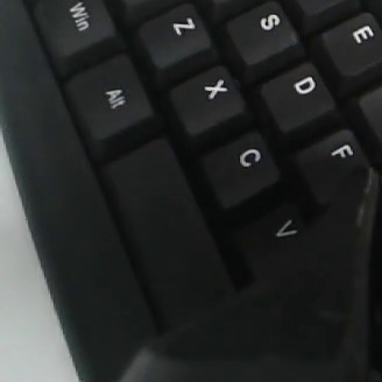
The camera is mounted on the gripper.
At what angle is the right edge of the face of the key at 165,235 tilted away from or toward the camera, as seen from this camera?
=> 22° toward the camera.
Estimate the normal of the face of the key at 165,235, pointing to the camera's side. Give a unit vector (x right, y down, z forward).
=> (-0.34, -0.12, -0.93)
